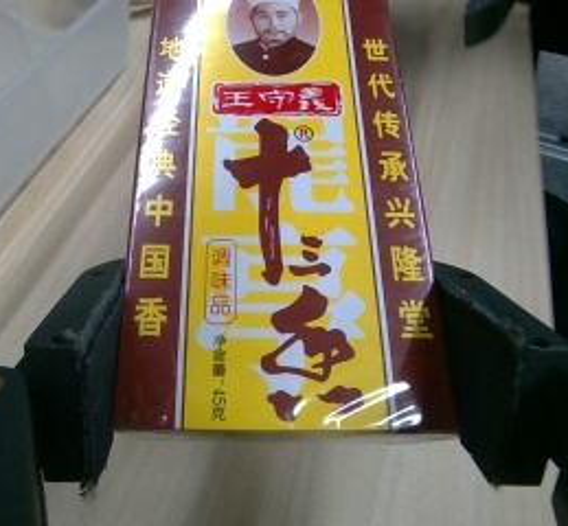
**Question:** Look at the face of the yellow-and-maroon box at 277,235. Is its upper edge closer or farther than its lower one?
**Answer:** farther

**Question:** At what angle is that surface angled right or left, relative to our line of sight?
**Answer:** 4° right

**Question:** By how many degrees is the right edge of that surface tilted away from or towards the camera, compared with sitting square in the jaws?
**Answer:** 1° towards the camera

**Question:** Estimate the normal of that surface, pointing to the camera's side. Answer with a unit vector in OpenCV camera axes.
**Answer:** (0.08, -0.37, -0.92)

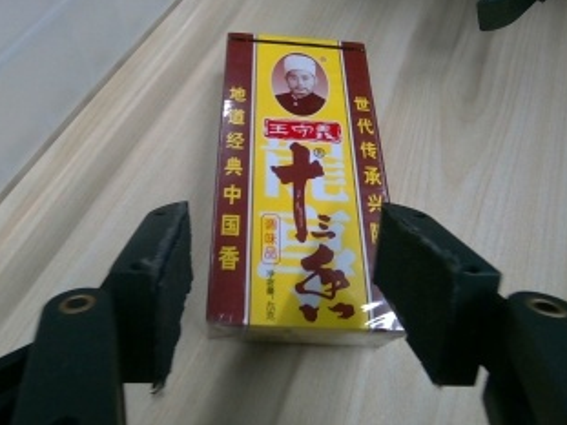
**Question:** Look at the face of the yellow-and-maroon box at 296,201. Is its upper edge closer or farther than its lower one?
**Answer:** farther

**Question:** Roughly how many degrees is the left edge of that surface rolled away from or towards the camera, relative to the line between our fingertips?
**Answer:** 4° towards the camera

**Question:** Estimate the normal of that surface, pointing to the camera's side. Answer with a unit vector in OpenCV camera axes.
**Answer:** (0.15, -0.45, -0.88)

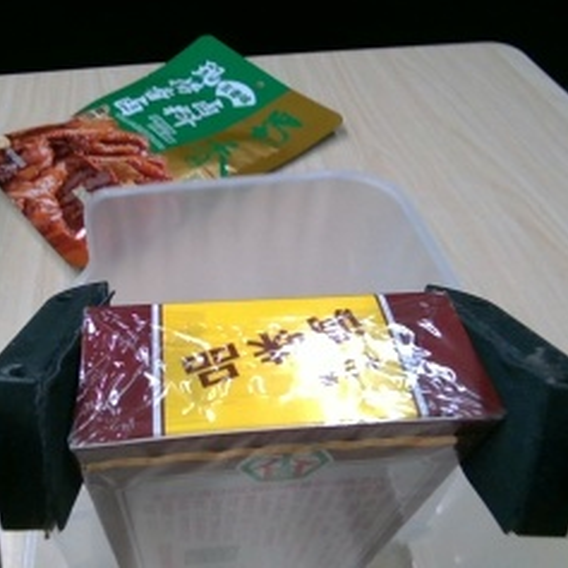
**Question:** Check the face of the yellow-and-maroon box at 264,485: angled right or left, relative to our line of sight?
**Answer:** right

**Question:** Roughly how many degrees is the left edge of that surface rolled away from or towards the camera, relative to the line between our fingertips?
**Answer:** 6° towards the camera

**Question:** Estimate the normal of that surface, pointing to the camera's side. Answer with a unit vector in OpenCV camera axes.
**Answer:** (0.20, 0.70, -0.68)

